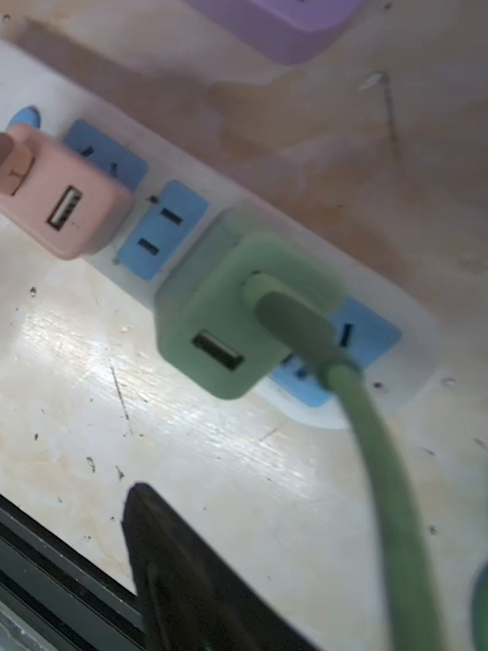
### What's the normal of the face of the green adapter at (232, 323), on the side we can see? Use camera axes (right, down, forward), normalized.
(0.23, 0.28, -0.93)

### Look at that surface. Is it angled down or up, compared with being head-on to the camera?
down

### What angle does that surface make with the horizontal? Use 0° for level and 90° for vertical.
8°

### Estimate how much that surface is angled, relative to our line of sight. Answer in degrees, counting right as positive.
13

